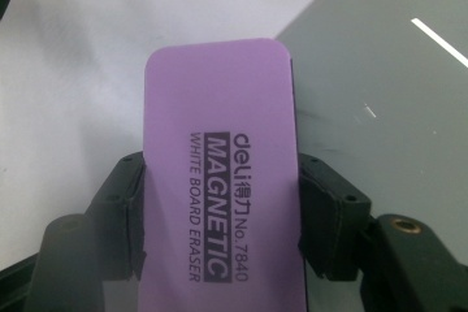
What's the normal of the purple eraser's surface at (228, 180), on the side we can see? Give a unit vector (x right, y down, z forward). (-0.04, -0.18, -0.98)
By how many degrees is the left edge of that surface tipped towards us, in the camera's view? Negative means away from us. -3
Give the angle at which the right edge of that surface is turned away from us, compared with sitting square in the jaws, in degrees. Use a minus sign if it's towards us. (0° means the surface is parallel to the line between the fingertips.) -11
